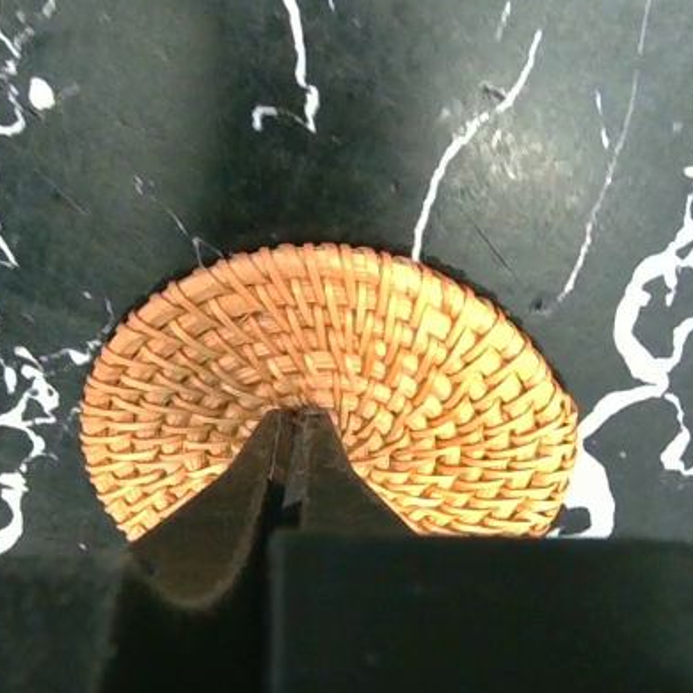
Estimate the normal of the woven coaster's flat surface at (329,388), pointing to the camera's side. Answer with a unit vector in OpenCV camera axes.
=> (-0.03, 0.49, -0.87)
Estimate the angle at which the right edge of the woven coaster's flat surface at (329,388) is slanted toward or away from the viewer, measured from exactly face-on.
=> toward the viewer by 3°
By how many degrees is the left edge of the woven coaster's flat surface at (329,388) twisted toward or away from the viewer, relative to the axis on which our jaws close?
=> away from the viewer by 3°
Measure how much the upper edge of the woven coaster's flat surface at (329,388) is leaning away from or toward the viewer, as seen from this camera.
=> toward the viewer by 32°
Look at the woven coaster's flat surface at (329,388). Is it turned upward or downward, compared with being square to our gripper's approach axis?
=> upward
